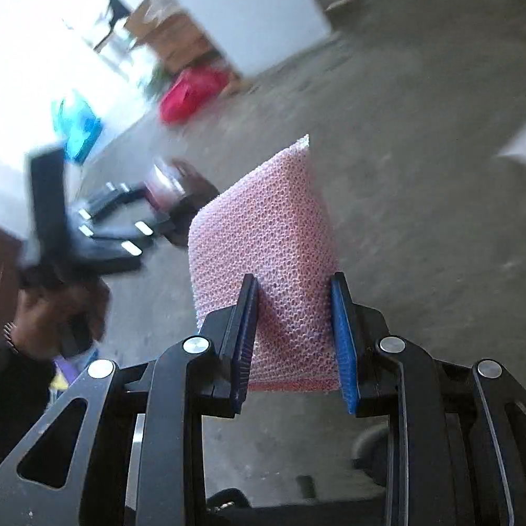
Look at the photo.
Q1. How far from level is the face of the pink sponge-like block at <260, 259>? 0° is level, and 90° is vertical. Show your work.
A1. Normal (right, down, forward): (-0.63, -0.12, -0.76)
Up: (-0.52, -0.35, -0.78)
Result: 14°

